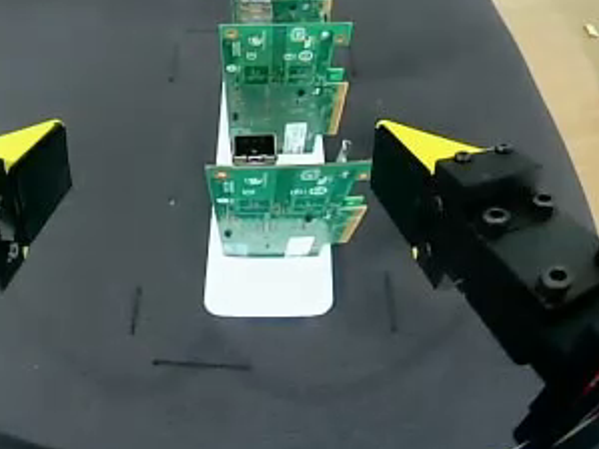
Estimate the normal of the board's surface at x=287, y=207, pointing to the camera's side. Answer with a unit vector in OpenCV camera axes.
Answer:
[0.06, 0.93, -0.36]
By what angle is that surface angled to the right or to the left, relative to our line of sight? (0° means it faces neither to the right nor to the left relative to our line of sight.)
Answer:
6 degrees right
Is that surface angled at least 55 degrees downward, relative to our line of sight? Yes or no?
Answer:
Yes
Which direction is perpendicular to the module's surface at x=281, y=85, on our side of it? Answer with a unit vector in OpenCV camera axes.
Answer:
[0.05, 0.92, -0.38]
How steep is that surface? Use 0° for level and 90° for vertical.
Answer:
88 degrees
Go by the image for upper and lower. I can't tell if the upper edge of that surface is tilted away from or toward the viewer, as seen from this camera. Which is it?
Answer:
Toward
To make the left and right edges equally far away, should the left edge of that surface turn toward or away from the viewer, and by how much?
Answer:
Turn it 3 degrees away from the viewer
